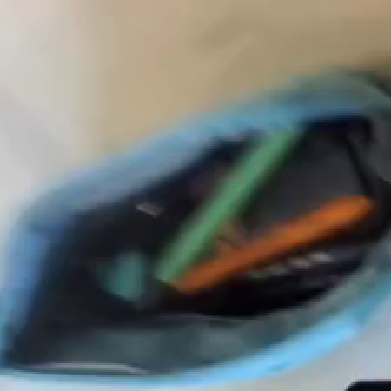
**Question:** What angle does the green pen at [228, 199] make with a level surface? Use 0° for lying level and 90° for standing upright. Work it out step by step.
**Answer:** Ends: upper [294, 123]; lower [158, 278]
Axis, lower to upper (right, down, forward): x=0.49, y=-0.63, z=-0.60
Up: x=-0.64, y=0.24, z=-0.73
Result: 1°

